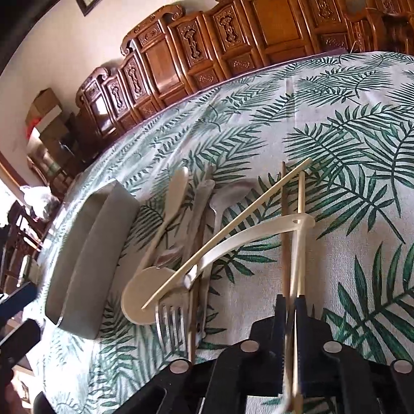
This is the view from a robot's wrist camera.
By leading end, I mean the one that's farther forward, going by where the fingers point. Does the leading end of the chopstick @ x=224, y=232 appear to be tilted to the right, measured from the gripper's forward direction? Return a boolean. True
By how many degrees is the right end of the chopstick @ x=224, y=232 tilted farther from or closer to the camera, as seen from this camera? 17° farther
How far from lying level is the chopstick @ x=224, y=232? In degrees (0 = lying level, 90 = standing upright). 9°
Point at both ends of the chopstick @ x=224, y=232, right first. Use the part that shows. x=311, y=159 and x=144, y=311
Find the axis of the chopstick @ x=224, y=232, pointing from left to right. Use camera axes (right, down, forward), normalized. [0.76, -0.61, 0.23]
